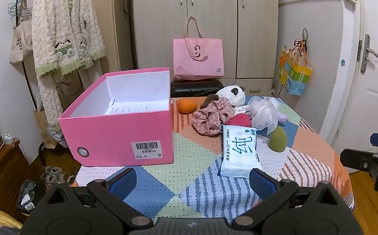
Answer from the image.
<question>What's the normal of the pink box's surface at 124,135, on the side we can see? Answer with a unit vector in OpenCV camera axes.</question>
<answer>[0.09, 0.48, -0.87]</answer>
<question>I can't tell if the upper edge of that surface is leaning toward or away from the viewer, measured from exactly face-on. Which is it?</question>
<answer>toward the viewer</answer>
